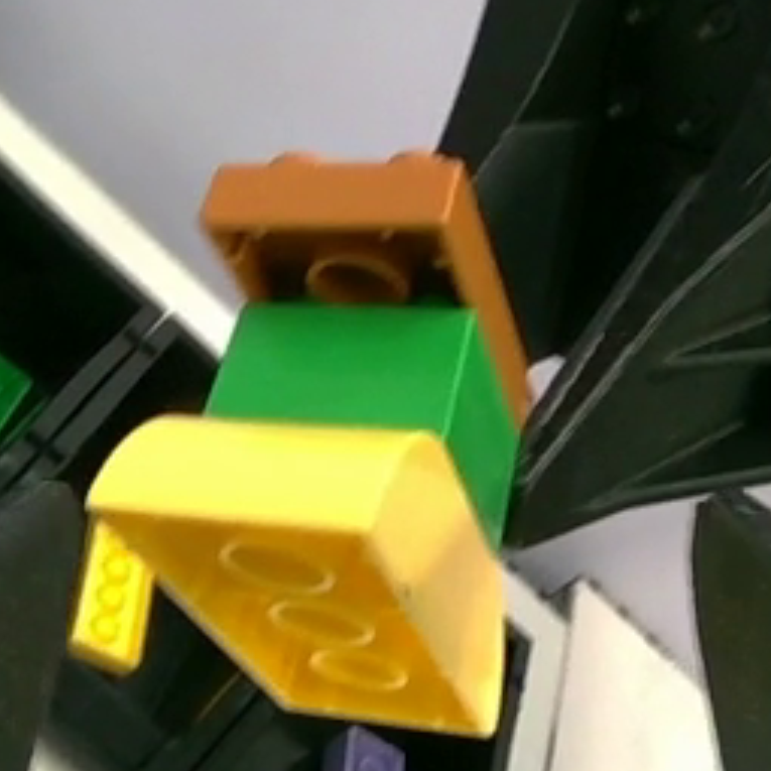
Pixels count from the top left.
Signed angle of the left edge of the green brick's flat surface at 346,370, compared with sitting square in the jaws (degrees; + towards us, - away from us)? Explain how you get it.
Normal (right, down, forward): x=-0.28, y=-0.50, z=-0.82
Line between the fingertips: x=1.00, y=0.00, z=-0.03
Result: -15
